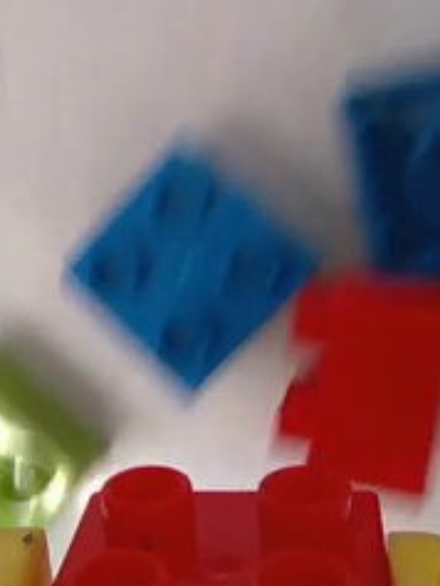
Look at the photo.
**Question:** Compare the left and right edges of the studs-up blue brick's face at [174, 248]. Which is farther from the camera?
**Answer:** left

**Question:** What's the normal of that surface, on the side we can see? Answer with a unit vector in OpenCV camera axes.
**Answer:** x=-0.11, y=0.07, z=-0.99

